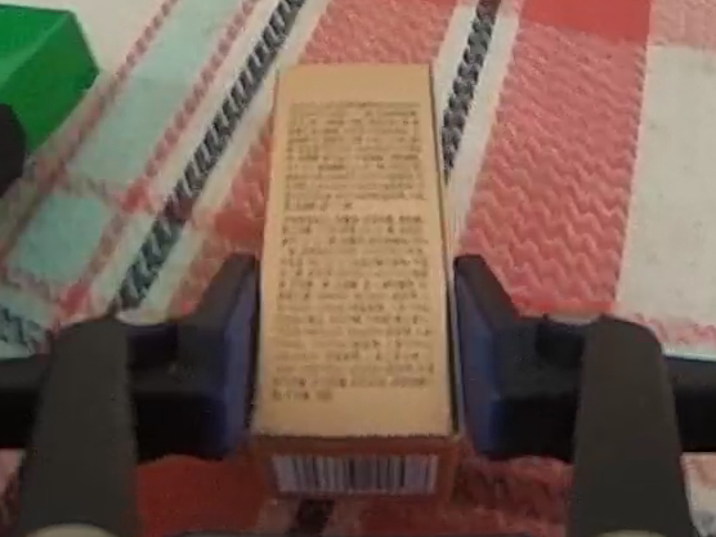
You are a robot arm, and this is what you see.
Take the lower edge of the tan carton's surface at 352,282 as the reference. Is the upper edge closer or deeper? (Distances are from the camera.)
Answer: Deeper.
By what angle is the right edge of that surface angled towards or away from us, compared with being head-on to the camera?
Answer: 4 deg towards.
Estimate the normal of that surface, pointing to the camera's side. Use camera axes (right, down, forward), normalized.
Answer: (-0.05, -0.58, -0.81)
